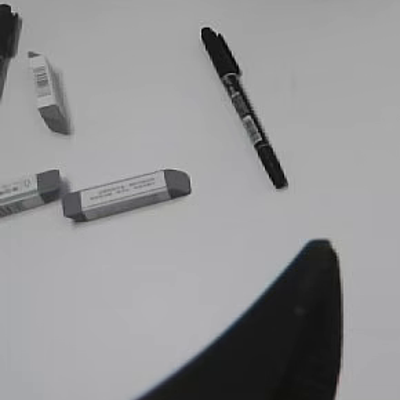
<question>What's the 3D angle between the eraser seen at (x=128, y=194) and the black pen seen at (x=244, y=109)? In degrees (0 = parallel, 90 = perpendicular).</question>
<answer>84 degrees</answer>
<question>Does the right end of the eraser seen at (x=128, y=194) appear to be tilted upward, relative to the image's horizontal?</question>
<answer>yes</answer>
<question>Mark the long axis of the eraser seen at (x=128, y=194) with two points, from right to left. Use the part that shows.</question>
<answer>(x=189, y=179) and (x=63, y=211)</answer>
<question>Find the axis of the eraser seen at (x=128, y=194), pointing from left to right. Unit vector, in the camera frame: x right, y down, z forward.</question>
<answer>x=0.96, y=-0.26, z=-0.05</answer>
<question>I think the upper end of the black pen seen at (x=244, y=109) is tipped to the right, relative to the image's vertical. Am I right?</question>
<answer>no</answer>
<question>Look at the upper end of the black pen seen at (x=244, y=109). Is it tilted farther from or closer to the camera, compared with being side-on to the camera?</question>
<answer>farther</answer>
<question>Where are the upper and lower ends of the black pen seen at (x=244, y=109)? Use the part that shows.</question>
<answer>(x=207, y=26) and (x=280, y=188)</answer>
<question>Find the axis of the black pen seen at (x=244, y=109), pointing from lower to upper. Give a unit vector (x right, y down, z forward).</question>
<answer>x=-0.27, y=-0.77, z=0.58</answer>
